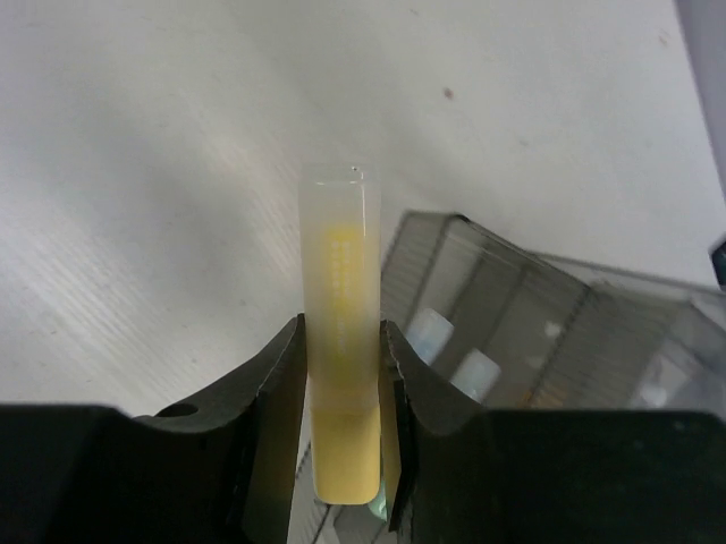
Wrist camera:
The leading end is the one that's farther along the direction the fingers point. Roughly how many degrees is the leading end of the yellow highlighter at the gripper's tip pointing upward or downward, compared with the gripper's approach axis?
43° up
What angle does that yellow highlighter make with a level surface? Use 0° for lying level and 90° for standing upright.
9°
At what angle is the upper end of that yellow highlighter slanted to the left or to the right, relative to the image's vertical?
3° left
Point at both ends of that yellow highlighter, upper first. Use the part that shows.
[332, 165] and [352, 504]
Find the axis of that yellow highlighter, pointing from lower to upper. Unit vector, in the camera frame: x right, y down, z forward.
[-0.05, -1.00, -0.05]
